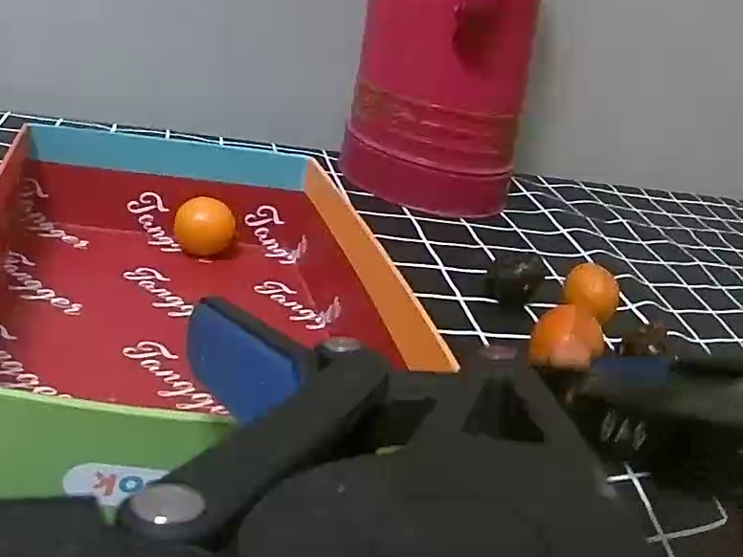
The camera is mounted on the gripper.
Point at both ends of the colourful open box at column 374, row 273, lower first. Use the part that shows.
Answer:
column 438, row 382 and column 304, row 165
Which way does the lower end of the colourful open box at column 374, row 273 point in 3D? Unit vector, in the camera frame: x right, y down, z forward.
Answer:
x=0.31, y=0.48, z=-0.82
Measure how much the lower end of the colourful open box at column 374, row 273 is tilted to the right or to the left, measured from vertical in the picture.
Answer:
32 degrees to the right
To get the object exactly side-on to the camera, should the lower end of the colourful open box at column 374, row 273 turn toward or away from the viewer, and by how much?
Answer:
Turn it 58 degrees away from the viewer
